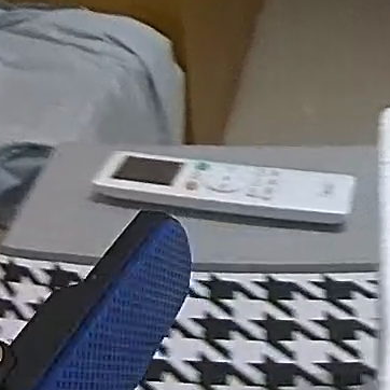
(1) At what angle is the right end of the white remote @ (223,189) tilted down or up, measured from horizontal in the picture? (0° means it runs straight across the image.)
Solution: 7° down.
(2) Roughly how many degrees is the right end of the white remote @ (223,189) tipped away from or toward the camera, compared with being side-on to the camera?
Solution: 17° toward.
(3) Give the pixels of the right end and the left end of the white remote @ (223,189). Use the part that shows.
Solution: (353,203) and (94,170)
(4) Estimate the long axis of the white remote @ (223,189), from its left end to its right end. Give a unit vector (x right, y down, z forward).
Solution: [0.94, 0.11, -0.32]
